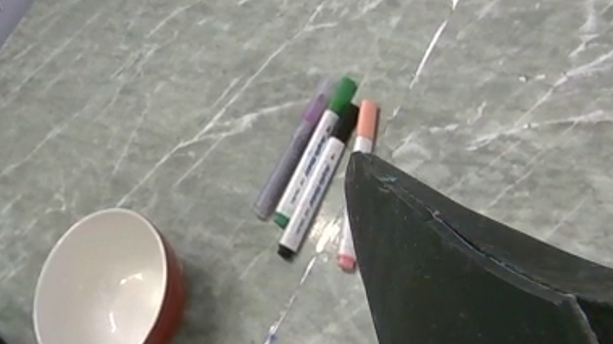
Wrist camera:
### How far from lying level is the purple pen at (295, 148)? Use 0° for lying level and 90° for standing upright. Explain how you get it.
Ends: lower (258, 217); upper (331, 78)
Axis, upper to lower (right, down, forward): [-0.45, 0.87, -0.21]
Up: [-0.37, -0.40, -0.84]
Result: 0°

